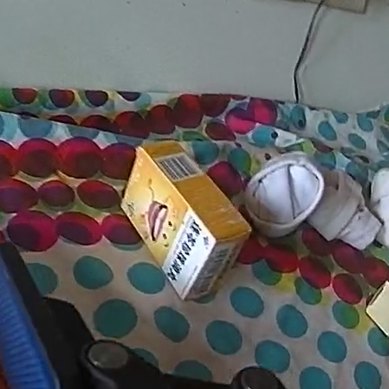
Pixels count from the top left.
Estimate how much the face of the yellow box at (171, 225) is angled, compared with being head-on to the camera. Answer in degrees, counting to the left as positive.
53

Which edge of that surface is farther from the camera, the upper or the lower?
lower

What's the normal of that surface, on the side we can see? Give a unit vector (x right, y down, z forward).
[-0.76, 0.16, -0.64]

